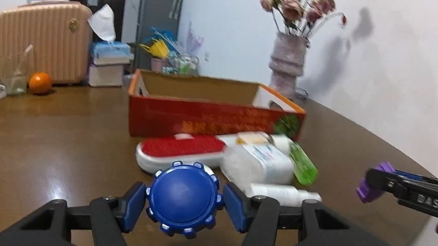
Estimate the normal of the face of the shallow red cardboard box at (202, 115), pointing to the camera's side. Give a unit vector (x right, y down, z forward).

x=0.30, y=0.44, z=-0.85

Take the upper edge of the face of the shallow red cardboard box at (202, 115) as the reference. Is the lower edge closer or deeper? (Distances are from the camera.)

Deeper.

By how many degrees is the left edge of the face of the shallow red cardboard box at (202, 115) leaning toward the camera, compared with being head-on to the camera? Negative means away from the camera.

15

